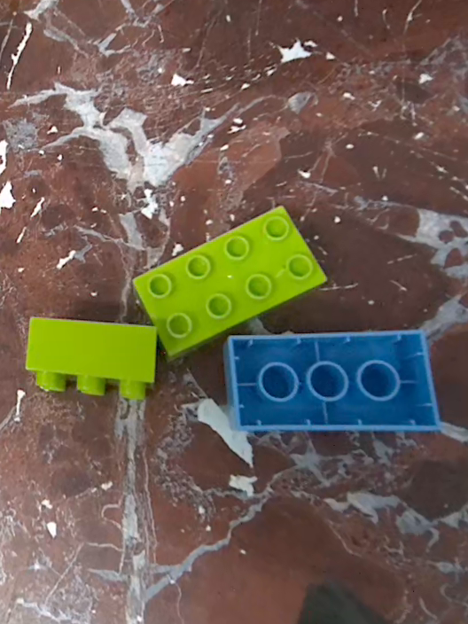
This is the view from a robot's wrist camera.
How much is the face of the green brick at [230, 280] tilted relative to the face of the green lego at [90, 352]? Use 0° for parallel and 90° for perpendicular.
1°

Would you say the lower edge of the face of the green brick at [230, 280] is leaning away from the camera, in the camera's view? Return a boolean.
false

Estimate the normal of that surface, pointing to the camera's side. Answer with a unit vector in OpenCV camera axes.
x=0.12, y=-0.22, z=-0.97

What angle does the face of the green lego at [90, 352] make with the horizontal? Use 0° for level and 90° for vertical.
1°

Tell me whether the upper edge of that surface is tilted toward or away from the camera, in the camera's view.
away from the camera

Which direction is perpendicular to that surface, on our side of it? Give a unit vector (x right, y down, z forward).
x=0.12, y=-0.21, z=-0.97

